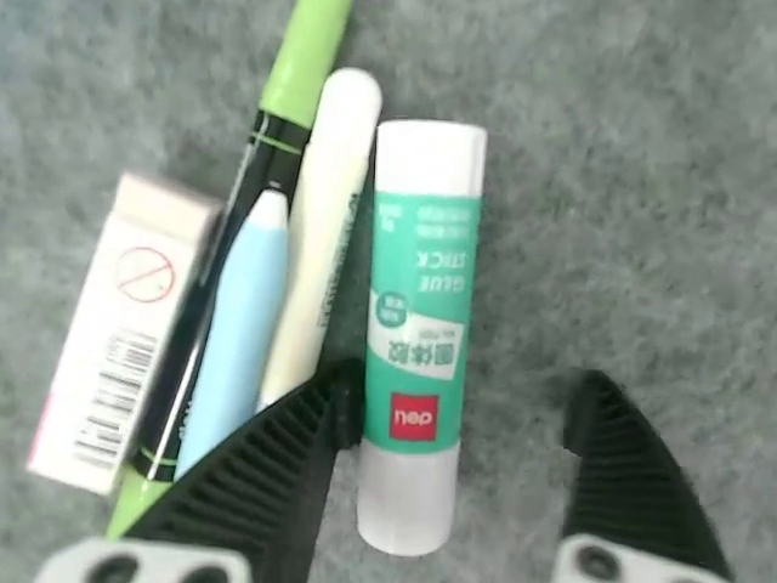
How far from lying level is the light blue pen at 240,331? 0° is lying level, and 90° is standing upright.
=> 2 degrees
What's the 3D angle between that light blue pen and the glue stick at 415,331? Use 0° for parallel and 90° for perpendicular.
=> 14 degrees
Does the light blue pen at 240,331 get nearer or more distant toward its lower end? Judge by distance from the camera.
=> More distant
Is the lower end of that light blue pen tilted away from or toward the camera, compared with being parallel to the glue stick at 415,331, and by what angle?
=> Away from the camera by 2 degrees
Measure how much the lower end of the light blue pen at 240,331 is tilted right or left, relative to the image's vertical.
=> Left by 15 degrees
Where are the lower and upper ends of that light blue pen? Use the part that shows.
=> 200,481 and 277,192
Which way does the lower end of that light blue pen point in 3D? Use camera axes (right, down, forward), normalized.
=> x=-0.29, y=0.94, z=0.16
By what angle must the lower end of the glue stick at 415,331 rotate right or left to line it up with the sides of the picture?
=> Turn it right by 3 degrees
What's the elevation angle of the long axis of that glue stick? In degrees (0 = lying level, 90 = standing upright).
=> 3 degrees
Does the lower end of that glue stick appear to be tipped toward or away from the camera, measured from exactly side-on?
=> Away from the camera
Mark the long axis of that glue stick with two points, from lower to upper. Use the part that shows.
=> 403,555 and 427,120
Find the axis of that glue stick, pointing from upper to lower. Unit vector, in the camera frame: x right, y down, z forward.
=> x=-0.04, y=0.98, z=0.19
